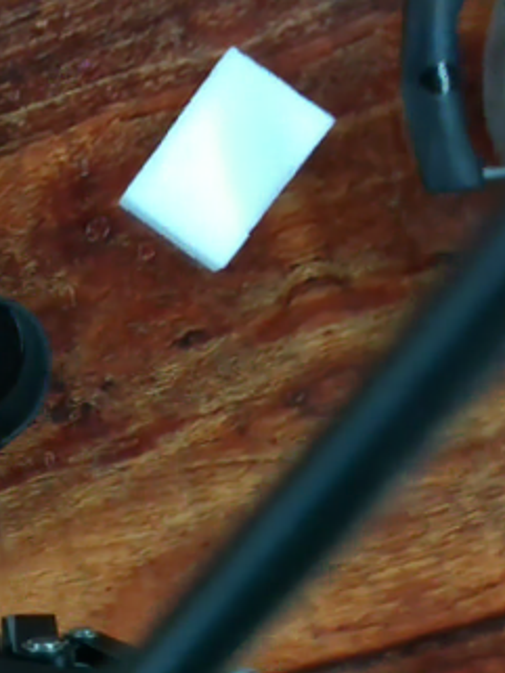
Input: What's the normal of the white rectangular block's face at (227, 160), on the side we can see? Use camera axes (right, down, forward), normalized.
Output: (0.20, 0.03, -0.98)
